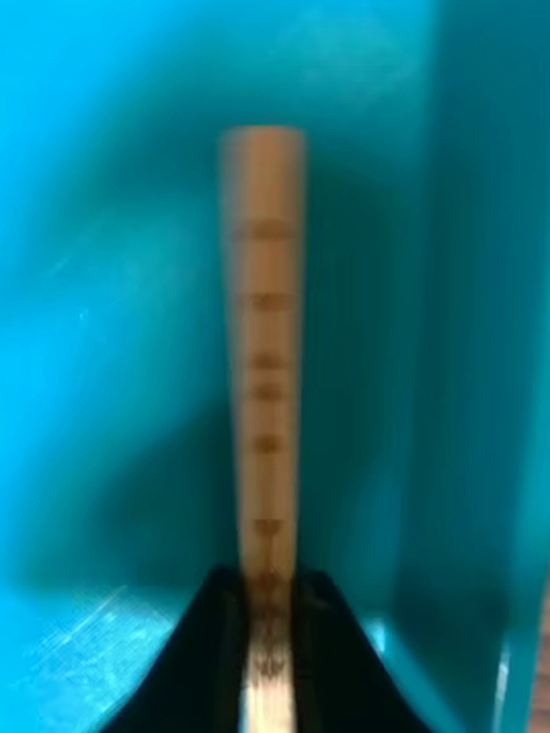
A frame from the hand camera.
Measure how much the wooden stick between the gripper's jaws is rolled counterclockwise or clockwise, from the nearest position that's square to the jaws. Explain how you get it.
Ends: upper (259,128); lower (272,732)
Axis, lower to upper (right, down, forward): (-0.02, -0.99, -0.10)
Fingers: (0.00, -0.44, 0.90)
Result: 2° counterclockwise

